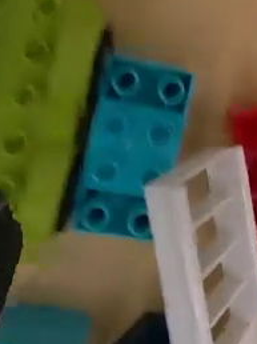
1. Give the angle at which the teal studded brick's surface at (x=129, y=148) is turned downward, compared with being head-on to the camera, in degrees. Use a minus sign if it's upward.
13
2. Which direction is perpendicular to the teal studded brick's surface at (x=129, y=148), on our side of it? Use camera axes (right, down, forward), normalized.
x=-0.02, y=0.26, z=-0.96
